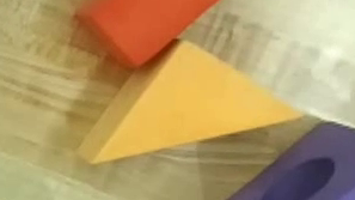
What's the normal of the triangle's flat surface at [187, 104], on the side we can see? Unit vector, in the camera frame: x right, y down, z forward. (0.32, 0.17, -0.93)
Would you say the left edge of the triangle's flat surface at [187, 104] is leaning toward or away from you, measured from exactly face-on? toward
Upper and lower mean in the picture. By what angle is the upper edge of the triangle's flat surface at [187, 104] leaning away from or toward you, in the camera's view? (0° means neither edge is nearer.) 11° toward
